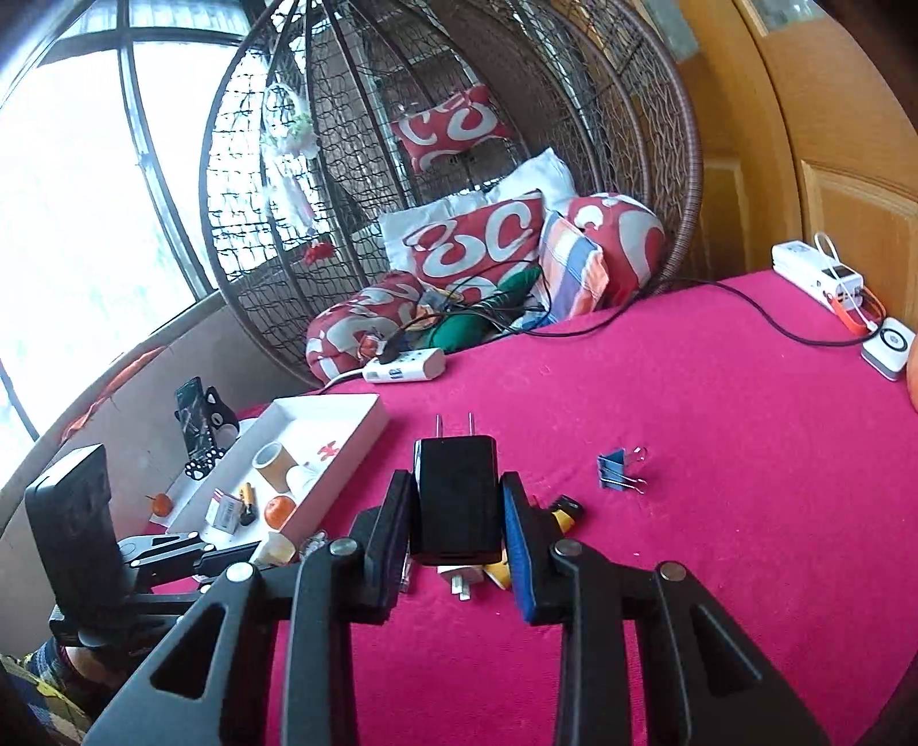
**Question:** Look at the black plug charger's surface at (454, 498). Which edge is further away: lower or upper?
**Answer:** Upper

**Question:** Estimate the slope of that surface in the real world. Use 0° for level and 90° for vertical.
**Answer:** 28 degrees

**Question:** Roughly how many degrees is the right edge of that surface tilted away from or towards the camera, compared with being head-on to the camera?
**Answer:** Towards by 5 degrees

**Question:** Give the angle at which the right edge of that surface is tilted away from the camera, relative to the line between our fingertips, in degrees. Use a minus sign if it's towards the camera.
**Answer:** -5

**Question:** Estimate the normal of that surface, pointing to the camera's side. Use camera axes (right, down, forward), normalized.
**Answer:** x=-0.08, y=-0.62, z=-0.78

